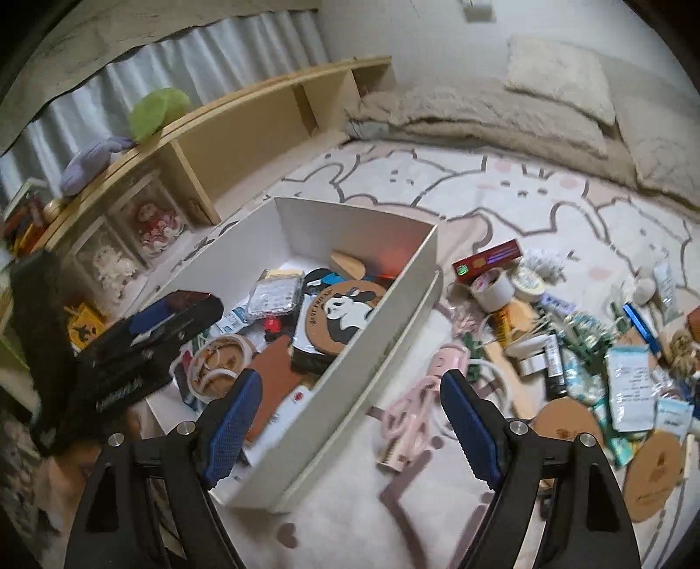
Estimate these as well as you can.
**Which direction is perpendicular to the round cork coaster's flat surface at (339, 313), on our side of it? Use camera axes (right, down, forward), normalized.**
x=-0.18, y=-0.68, z=-0.71

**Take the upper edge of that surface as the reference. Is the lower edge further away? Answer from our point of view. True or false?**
false

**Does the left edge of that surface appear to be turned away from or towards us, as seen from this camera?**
away from us

